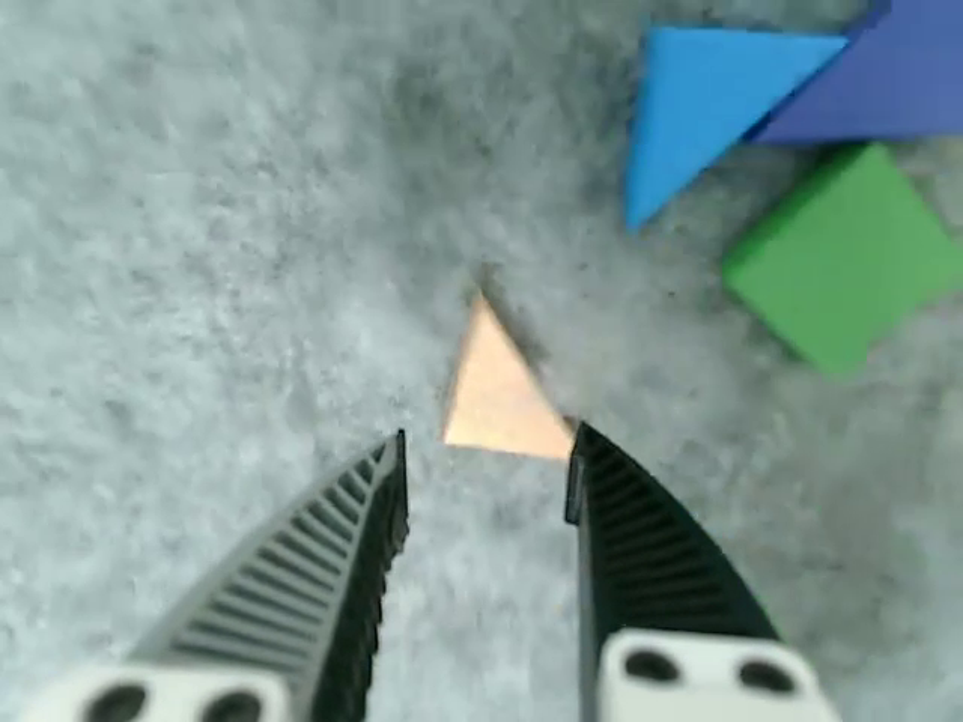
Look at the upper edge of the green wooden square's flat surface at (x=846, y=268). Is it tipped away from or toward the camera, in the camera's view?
toward
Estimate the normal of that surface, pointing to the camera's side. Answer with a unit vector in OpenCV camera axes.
[0.06, 0.49, -0.87]
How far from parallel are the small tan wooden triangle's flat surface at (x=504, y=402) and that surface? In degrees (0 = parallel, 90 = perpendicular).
5°
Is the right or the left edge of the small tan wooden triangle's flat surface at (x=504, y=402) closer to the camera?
the left edge
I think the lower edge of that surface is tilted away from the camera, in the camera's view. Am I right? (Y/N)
Y
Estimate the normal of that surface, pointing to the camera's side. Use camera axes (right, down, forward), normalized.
[0.15, 0.49, -0.86]
